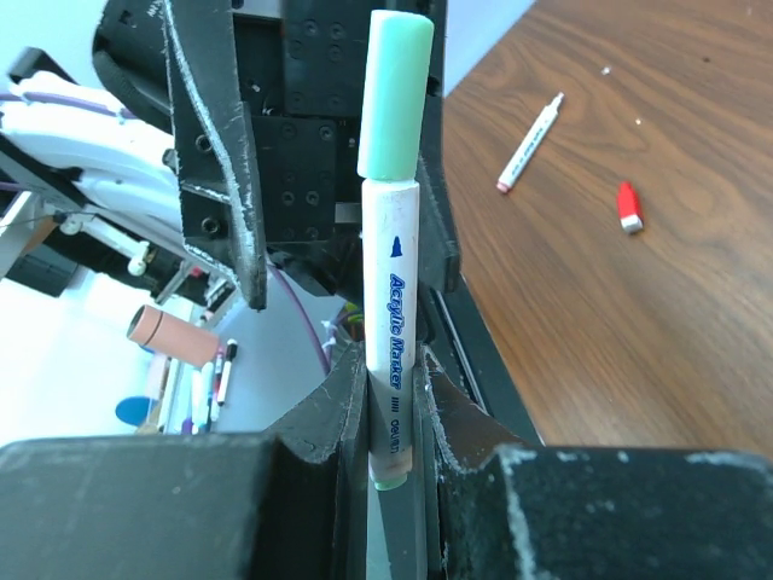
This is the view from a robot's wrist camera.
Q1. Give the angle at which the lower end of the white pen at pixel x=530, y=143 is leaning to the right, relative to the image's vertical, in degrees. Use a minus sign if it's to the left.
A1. -33

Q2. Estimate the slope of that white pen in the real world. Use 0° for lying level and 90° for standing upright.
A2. 0°

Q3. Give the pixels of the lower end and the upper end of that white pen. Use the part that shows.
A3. x=499, y=190 and x=562, y=92

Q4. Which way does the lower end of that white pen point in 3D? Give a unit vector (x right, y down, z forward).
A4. x=-0.54, y=0.84, z=-0.02

